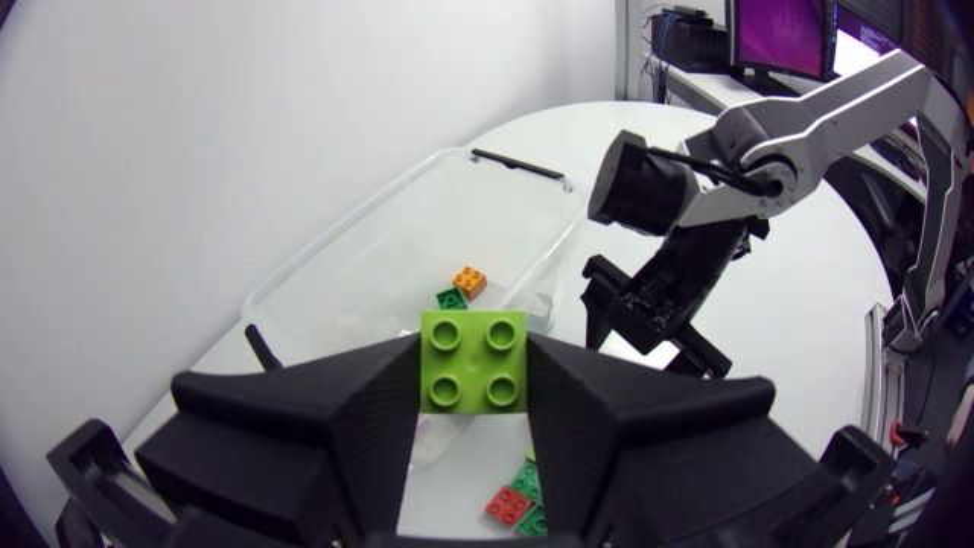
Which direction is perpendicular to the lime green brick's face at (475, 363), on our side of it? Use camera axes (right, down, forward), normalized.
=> (0.08, -0.28, -0.96)
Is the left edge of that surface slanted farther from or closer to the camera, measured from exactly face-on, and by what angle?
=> closer by 3 degrees
